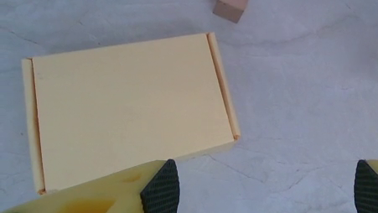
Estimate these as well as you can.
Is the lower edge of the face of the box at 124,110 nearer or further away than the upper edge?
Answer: nearer
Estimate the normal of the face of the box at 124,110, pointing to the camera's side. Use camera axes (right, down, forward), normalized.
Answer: [0.13, -0.24, -0.96]
